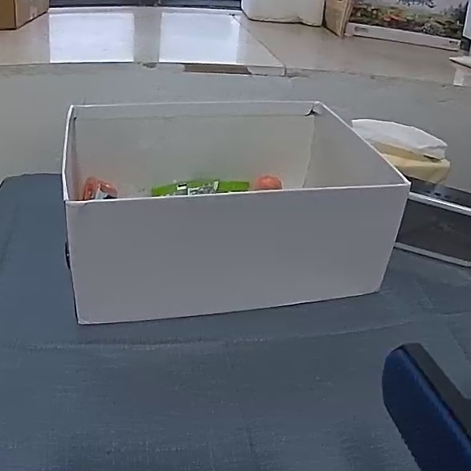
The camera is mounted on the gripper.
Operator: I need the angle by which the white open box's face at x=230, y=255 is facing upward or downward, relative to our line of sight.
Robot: down by 38°
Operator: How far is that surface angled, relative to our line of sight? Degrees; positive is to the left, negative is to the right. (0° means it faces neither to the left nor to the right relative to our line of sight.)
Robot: -19
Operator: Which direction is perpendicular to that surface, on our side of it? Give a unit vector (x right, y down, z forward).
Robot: (0.27, 0.57, -0.78)
